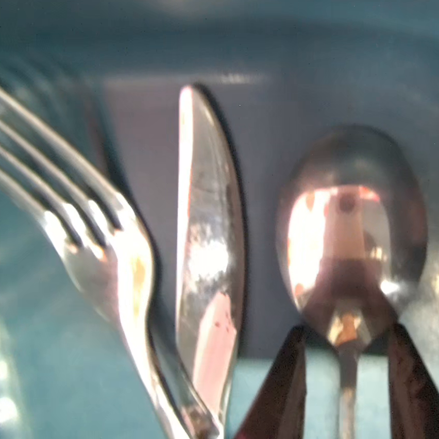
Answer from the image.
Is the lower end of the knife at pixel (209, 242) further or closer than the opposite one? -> Further.
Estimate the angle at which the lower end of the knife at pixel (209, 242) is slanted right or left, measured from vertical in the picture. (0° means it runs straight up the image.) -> Right by 1°.
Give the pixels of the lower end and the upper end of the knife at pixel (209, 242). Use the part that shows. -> (213, 429) and (205, 85)
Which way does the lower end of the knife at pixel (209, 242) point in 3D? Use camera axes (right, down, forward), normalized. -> (0.05, 0.91, 0.41)
